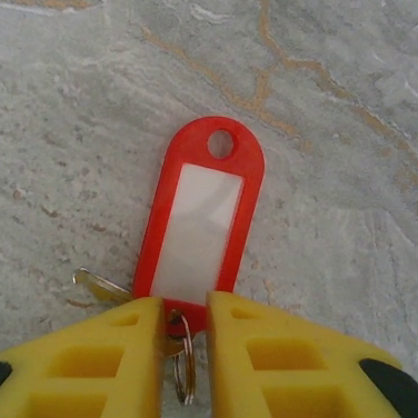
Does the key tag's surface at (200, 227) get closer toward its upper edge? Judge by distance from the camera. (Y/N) Y
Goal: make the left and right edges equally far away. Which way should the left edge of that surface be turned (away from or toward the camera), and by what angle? Turn it 16 degrees away from the camera.
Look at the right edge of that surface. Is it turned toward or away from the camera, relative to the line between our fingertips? Away.
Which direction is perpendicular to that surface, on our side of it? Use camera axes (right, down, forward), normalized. (0.30, 0.14, -0.94)
